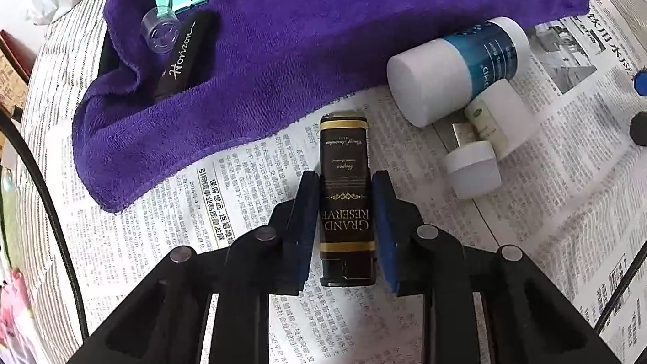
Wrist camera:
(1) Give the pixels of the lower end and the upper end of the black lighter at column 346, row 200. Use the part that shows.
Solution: column 349, row 287 and column 344, row 112
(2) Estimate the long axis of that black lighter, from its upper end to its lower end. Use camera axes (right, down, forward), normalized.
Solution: [0.00, 0.98, -0.19]
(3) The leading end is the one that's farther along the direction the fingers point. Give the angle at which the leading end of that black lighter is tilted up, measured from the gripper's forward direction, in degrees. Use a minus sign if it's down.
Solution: 49
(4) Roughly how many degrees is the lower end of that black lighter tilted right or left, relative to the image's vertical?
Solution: 2 degrees right
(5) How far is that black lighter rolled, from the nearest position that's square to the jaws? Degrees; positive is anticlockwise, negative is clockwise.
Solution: 2
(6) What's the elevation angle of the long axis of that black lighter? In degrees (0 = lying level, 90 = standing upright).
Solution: 2 degrees
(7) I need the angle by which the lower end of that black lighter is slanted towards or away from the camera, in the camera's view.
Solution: 8 degrees towards
